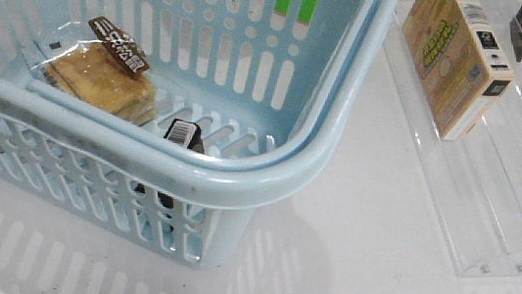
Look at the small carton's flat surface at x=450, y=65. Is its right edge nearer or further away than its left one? Nearer
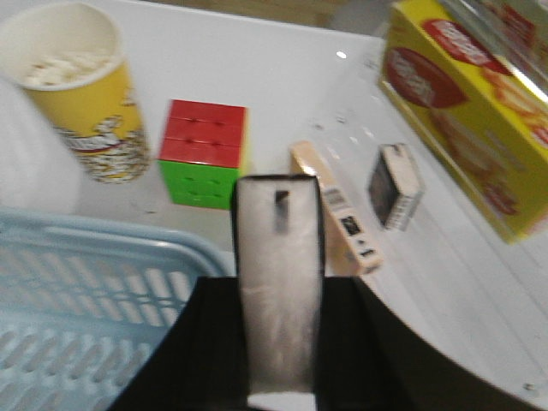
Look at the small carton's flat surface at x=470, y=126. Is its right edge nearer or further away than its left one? Nearer
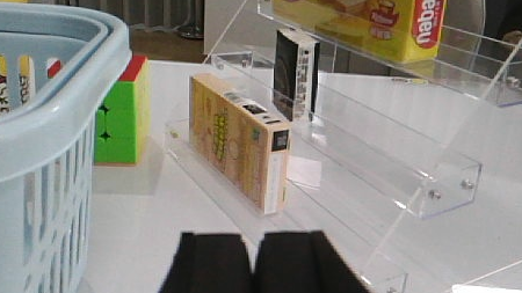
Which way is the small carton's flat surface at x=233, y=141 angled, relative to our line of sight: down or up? Down
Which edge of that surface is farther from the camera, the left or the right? The left edge
